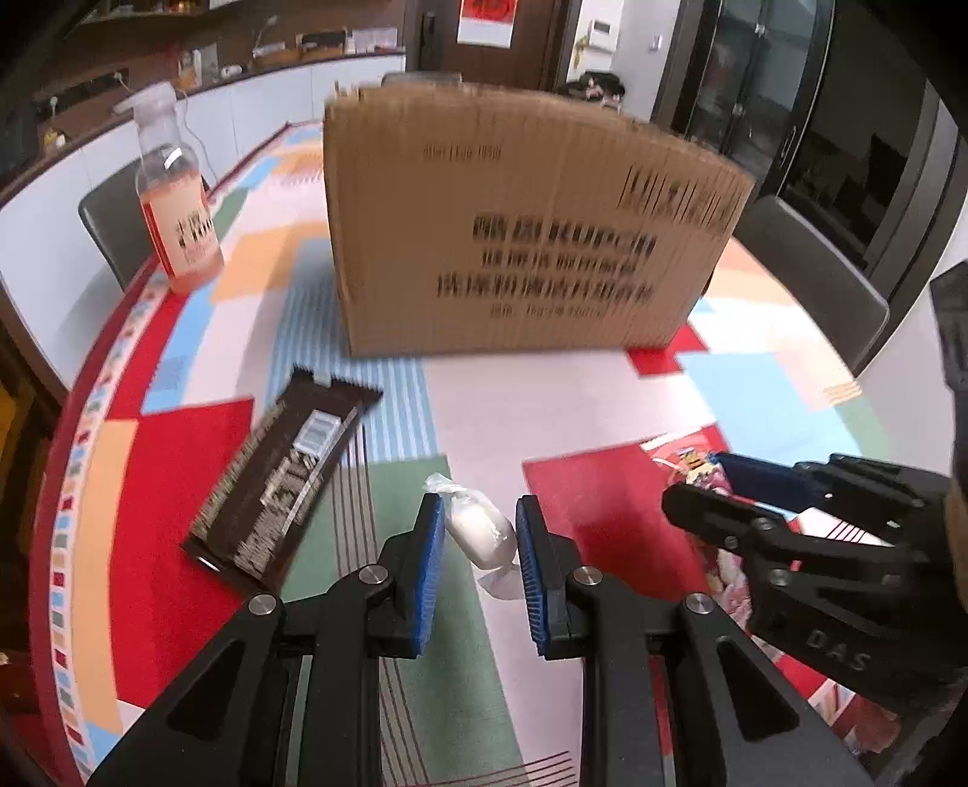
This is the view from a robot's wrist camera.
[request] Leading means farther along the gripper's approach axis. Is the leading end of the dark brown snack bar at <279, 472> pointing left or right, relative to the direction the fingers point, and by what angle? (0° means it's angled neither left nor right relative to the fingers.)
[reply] 20° right
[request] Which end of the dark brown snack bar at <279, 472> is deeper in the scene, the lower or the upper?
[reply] the upper end
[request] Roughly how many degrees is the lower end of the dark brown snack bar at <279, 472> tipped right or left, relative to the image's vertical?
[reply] 30° left
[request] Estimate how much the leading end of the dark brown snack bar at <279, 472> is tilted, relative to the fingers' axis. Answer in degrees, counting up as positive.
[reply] 37
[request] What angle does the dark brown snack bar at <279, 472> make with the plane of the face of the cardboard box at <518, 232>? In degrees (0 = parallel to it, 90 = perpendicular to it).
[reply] 64°
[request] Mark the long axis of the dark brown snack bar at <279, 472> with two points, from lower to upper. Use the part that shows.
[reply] <223, 583> and <347, 365>
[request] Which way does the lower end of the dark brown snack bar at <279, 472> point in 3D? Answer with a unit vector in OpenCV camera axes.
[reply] x=-0.27, y=0.72, z=-0.63
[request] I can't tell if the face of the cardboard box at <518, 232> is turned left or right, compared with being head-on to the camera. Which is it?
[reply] right
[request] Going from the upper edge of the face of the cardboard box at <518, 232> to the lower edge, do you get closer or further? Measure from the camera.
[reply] further
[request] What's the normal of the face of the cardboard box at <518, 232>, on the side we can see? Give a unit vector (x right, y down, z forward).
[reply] x=0.17, y=0.79, z=-0.59
